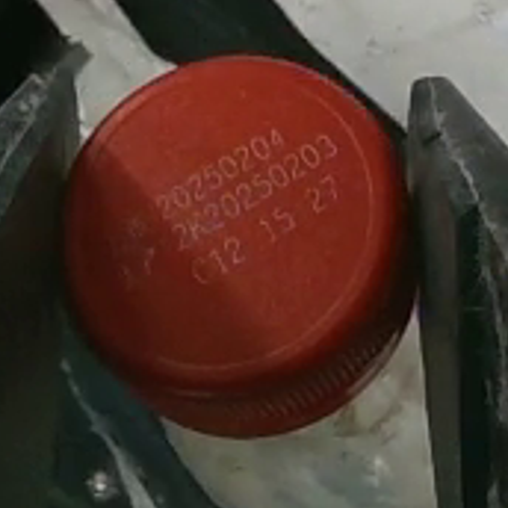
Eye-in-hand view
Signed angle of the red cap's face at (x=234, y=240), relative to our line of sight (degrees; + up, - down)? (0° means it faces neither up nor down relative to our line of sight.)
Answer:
19
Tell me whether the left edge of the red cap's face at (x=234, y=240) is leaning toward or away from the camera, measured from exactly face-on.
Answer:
Away from the camera
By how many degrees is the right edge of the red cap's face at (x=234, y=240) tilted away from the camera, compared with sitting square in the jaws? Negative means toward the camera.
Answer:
-7
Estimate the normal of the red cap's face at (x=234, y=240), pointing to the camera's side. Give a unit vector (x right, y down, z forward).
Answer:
(-0.19, -0.31, -0.93)
